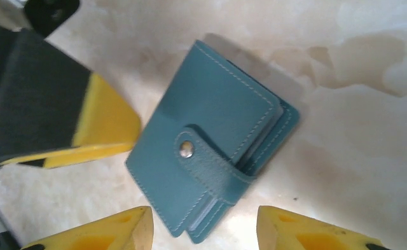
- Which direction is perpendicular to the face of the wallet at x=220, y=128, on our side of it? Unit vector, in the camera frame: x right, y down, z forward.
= [-0.59, -0.05, -0.80]
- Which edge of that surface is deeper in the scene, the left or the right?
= Left.
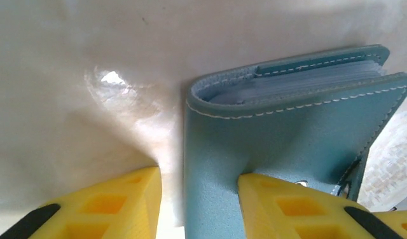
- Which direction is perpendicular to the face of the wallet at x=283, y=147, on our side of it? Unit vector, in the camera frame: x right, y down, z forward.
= [0.25, 0.71, -0.66]
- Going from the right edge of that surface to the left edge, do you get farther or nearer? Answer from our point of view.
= Nearer.
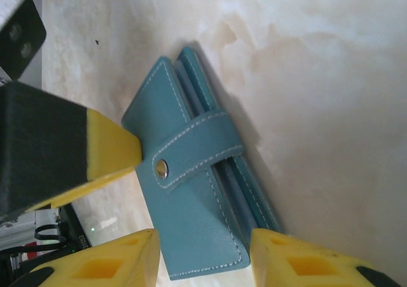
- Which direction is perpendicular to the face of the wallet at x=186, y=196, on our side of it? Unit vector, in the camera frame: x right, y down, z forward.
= [-0.73, 0.11, -0.67]
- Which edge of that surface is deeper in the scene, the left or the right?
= Left.
